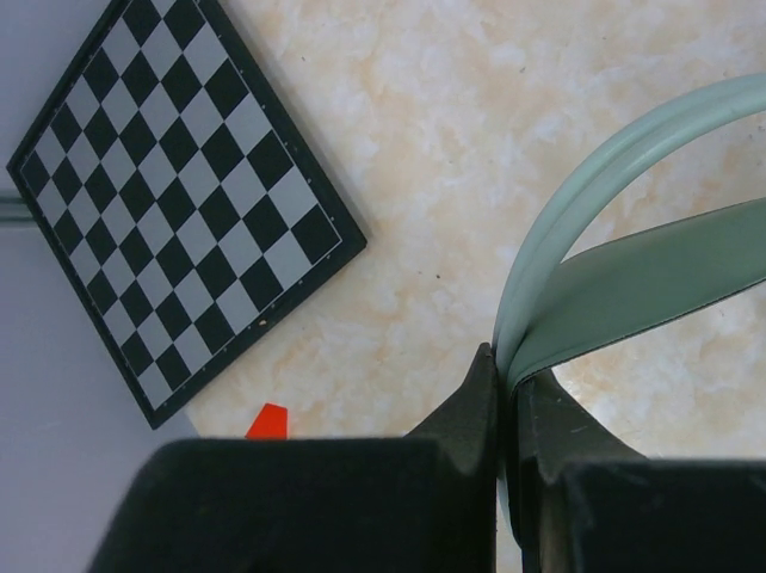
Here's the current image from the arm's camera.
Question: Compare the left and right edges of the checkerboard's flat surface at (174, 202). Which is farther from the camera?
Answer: left

